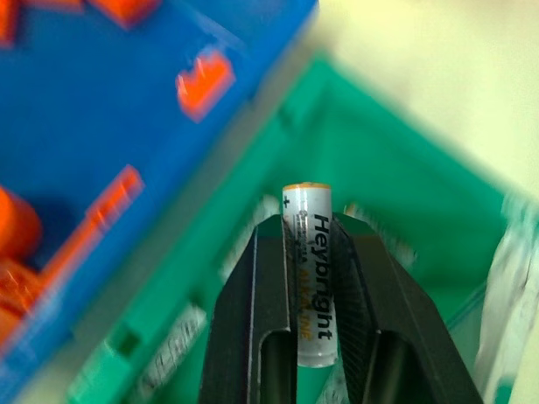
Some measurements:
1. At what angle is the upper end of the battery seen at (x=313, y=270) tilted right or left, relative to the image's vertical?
4 degrees left
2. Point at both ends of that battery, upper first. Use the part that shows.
(x=306, y=182) and (x=320, y=366)
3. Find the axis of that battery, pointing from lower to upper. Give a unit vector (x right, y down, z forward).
x=-0.05, y=-0.98, z=0.21
